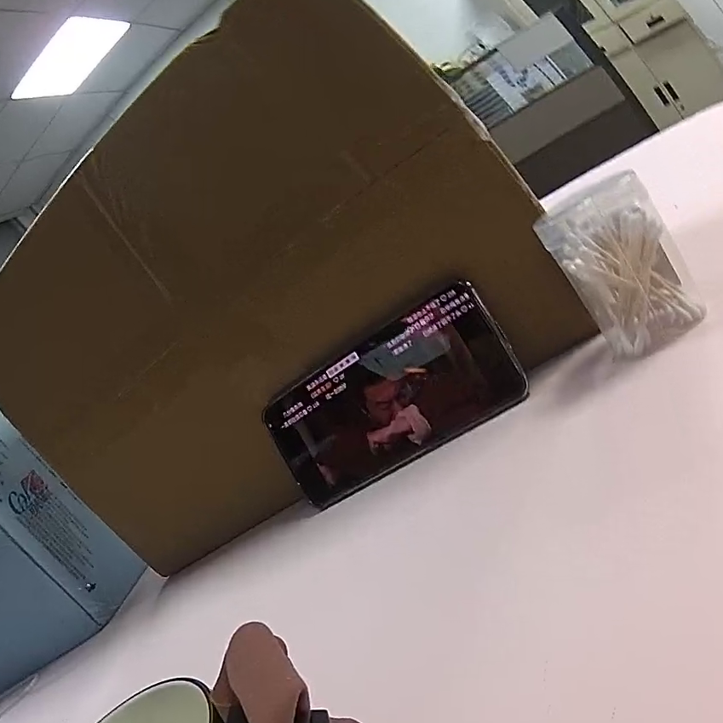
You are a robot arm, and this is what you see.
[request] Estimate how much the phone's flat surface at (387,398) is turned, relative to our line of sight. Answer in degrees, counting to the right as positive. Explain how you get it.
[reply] Normal (right, down, forward): x=-0.42, y=0.01, z=-0.91
Result: -23
